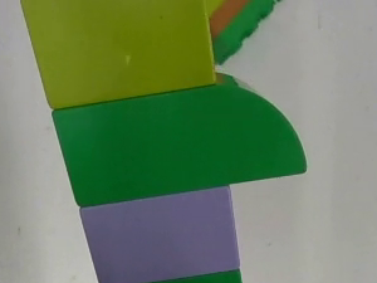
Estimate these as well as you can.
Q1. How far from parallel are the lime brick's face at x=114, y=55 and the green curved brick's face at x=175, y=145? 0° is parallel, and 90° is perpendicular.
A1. 6 degrees.

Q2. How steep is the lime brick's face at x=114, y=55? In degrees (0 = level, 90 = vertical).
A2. 31 degrees.

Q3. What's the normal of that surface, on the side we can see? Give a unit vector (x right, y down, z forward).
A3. (-0.01, 0.20, -0.98)

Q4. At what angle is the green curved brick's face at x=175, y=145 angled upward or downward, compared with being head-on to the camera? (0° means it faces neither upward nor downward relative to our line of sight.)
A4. Downward by 5 degrees.

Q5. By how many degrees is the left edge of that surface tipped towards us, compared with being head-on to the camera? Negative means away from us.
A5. -2

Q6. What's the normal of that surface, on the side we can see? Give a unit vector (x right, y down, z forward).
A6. (-0.01, 0.09, -1.00)

